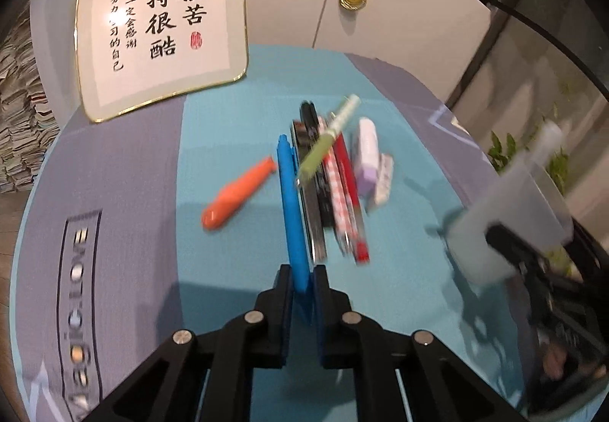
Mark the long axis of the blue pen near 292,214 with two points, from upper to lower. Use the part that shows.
283,134 and 303,293
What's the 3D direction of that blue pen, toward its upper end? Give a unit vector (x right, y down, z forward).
[-0.13, -0.85, 0.50]
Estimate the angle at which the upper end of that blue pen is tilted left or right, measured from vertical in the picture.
left by 7 deg
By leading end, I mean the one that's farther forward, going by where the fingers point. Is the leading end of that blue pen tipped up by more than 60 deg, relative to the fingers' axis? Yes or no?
no
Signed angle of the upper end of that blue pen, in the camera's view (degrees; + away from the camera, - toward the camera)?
34
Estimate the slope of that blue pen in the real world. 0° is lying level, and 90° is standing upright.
0 deg
